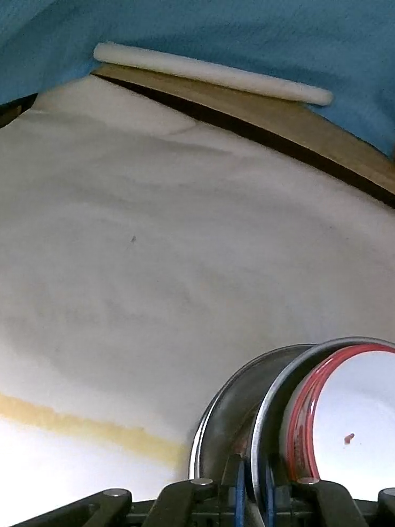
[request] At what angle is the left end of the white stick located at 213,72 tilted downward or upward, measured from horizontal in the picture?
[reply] 12 degrees up.
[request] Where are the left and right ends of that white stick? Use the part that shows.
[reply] 93,55 and 329,106
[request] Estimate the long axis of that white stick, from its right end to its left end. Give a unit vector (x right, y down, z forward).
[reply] [-0.98, -0.18, -0.11]
